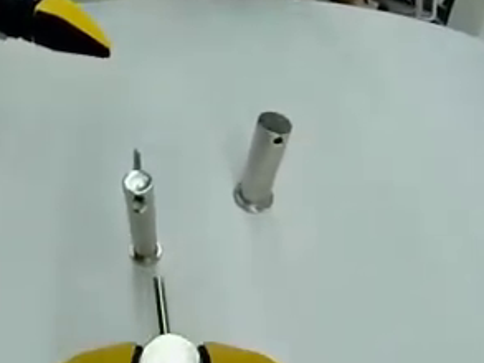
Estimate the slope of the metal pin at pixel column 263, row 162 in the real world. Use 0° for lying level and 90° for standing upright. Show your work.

Ends: upper column 277, row 113; lower column 248, row 212
Axis, lower to upper (right, down, forward): x=0.17, y=-0.68, z=-0.72
Up: x=0.16, y=-0.66, z=-0.73
Result: 88°

